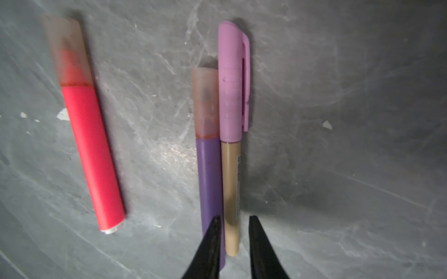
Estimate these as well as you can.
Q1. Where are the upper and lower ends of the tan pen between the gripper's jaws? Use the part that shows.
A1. column 235, row 21 and column 230, row 256

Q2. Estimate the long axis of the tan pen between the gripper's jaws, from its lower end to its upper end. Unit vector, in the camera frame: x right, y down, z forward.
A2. [0.01, -0.96, -0.27]

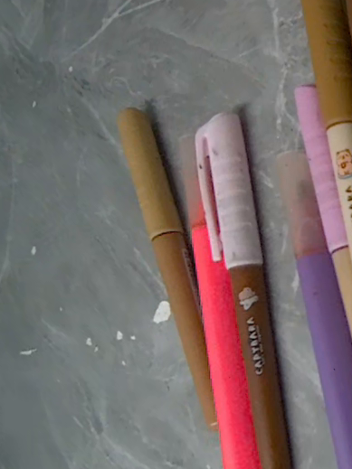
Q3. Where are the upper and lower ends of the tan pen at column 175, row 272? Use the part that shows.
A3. column 132, row 107 and column 215, row 428

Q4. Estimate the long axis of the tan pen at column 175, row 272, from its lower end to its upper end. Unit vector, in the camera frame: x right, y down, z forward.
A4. [-0.21, -0.90, 0.38]

